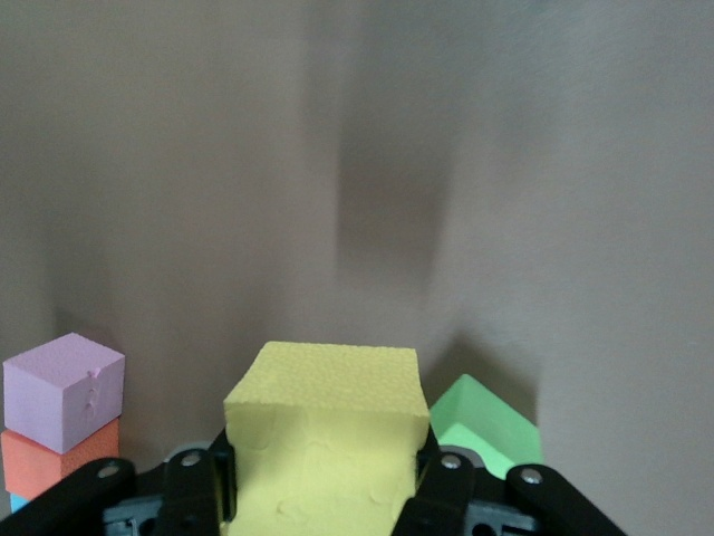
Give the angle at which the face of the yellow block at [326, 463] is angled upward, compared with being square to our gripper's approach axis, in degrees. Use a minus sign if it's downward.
-3
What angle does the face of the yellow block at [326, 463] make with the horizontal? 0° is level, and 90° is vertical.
15 deg
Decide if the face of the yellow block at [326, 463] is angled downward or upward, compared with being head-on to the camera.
down
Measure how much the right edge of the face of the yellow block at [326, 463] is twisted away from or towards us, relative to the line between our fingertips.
2 deg towards
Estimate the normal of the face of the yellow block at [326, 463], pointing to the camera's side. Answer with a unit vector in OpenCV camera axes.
[-0.05, 0.13, -0.99]
